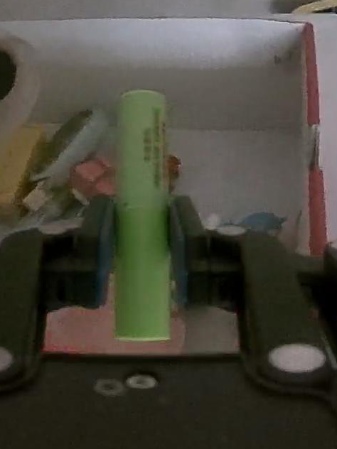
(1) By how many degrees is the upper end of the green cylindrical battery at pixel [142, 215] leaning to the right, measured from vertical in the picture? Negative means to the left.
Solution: 0
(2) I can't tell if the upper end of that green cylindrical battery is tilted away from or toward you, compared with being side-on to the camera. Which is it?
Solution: away
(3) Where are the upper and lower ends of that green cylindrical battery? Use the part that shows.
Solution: [141, 90] and [143, 340]
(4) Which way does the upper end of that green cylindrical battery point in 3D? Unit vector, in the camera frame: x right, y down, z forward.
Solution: [-0.03, -0.93, 0.38]
